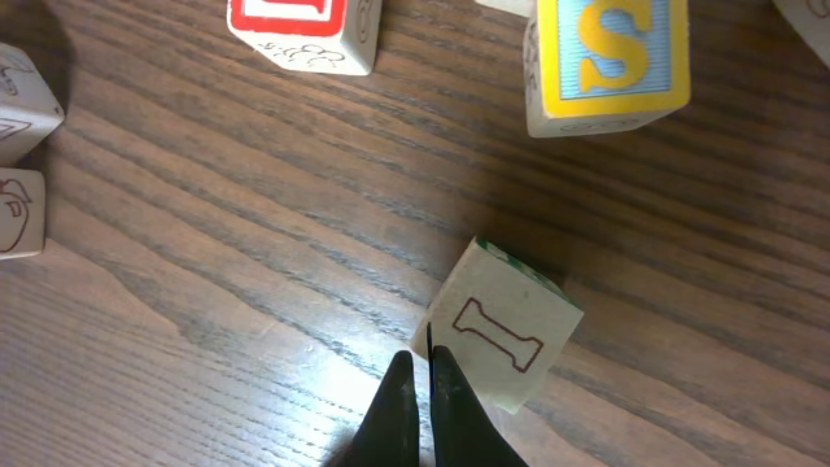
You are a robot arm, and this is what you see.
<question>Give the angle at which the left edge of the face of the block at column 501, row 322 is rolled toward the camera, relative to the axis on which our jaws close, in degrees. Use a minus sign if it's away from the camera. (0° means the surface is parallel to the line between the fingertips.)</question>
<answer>-2</answer>
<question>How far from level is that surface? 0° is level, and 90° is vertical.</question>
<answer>7 deg</answer>
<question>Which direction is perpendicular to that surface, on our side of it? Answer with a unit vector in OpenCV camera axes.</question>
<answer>(-0.04, 0.03, -1.00)</answer>
